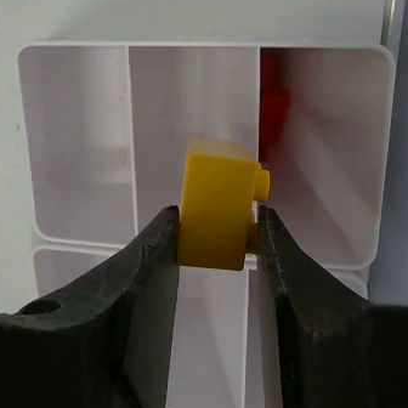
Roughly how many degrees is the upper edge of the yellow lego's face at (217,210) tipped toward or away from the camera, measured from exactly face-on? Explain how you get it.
Normal (right, down, forward): [-0.04, 0.22, -0.97]
Result: toward by 13 degrees
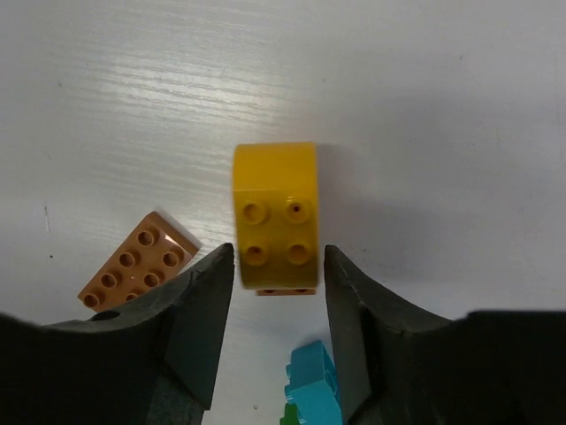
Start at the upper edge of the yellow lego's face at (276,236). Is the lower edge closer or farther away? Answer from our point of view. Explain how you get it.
Normal (right, down, forward): [-0.01, 0.26, -0.97]
Result: farther away
